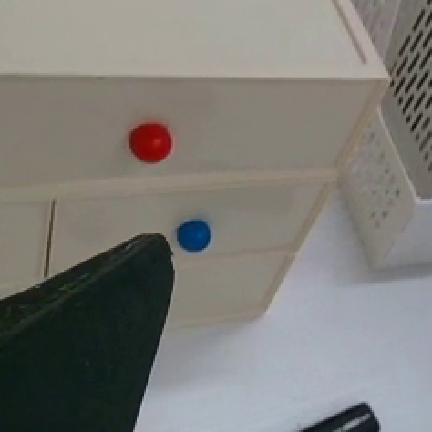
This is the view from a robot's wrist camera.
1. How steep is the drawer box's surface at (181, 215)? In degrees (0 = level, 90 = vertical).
90 deg
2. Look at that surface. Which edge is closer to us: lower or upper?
upper
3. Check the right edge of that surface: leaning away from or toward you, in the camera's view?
away
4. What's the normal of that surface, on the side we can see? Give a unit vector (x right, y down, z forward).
[0.24, 0.80, -0.55]
